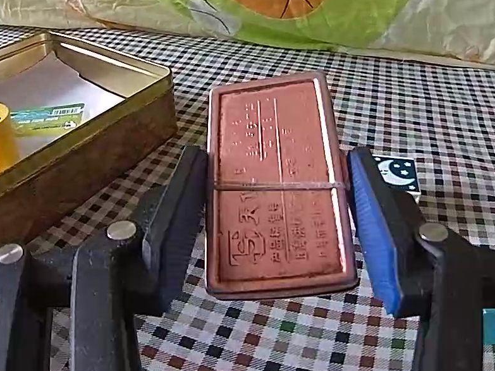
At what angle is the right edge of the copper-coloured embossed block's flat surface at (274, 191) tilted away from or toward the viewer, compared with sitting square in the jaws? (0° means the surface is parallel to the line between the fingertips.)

7° toward the viewer.

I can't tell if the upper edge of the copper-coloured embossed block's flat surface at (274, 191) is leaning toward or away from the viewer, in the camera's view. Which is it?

Away from the viewer.

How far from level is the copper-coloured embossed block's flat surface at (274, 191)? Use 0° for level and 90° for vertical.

28°.

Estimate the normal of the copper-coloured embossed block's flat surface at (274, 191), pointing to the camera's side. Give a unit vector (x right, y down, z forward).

[-0.18, -0.38, -0.91]

